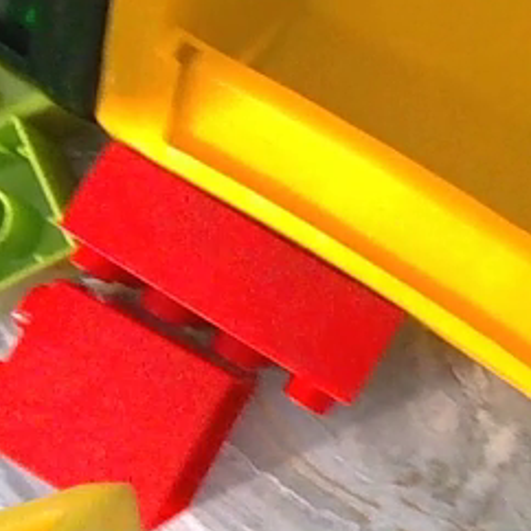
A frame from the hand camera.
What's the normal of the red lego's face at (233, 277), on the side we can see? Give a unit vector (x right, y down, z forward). [-0.18, -0.08, -0.98]
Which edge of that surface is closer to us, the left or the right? right
